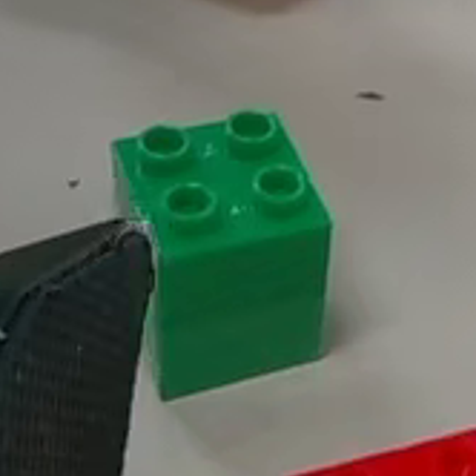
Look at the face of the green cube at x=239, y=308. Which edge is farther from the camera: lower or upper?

The lower edge

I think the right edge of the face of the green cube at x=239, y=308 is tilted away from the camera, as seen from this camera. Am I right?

Yep

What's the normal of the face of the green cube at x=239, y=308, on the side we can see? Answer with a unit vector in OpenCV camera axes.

(0.31, 0.66, -0.68)

